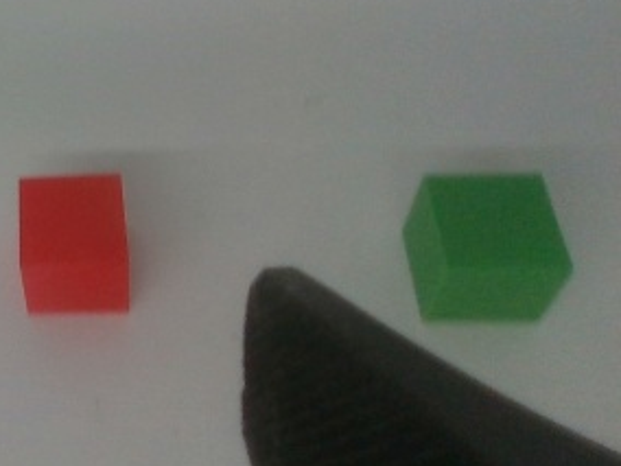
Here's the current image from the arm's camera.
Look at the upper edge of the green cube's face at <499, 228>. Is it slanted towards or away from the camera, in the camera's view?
away
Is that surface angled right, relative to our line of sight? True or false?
true
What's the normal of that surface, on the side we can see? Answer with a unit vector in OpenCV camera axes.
(0.07, -0.53, -0.85)
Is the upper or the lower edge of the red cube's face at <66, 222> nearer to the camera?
lower
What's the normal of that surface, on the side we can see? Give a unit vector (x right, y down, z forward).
(0.10, -0.52, -0.85)
